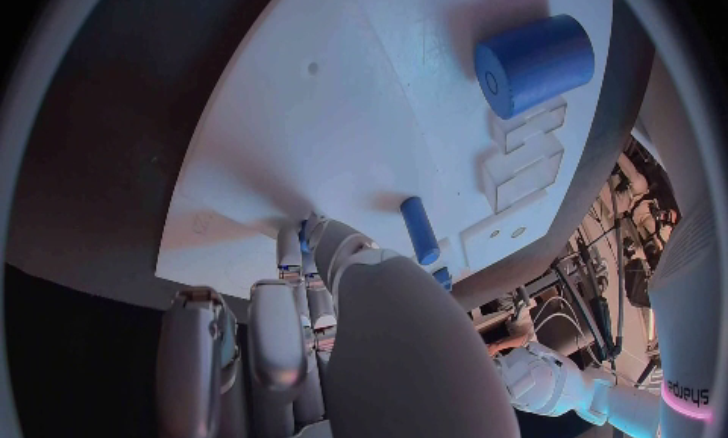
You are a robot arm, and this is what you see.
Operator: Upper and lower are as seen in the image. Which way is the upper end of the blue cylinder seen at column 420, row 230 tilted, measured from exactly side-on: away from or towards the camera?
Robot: Away from the camera
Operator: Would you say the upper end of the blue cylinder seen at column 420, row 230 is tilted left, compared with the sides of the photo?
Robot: Yes
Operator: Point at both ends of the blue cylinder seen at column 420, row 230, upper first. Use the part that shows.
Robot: column 408, row 198 and column 431, row 262
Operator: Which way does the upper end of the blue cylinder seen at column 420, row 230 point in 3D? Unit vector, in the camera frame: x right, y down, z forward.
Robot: [-0.22, -0.74, 0.64]
